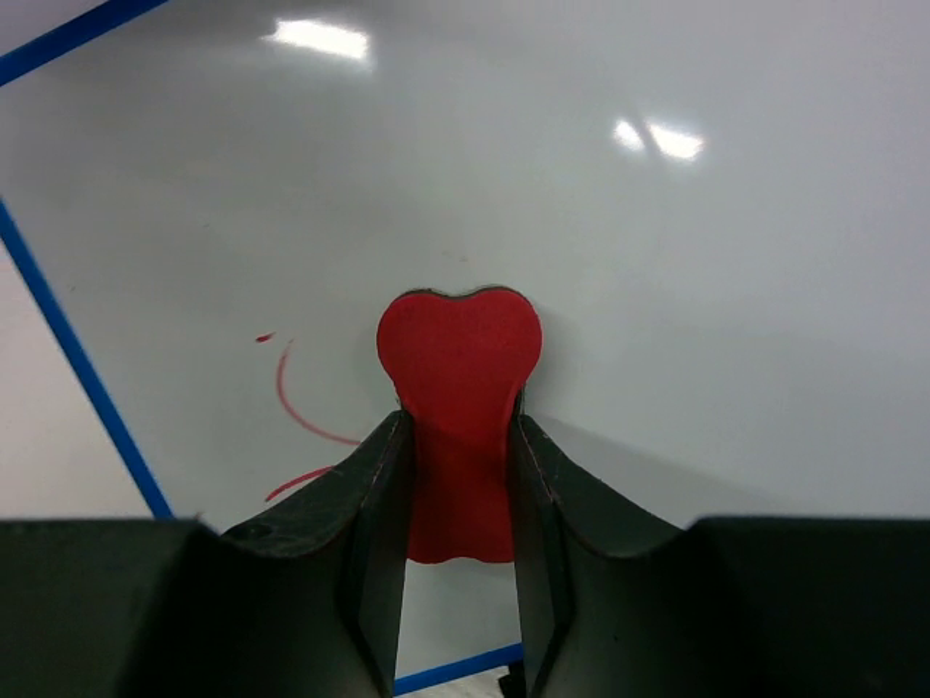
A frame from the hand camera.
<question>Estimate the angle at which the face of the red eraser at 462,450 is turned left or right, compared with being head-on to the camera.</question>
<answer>right by 6°</answer>
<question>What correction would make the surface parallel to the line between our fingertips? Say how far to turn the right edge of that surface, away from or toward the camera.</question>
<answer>turn it toward the camera by 5°</answer>
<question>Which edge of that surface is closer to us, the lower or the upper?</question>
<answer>upper</answer>
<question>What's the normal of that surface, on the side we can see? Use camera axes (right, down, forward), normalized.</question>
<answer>x=0.10, y=0.23, z=-0.97</answer>
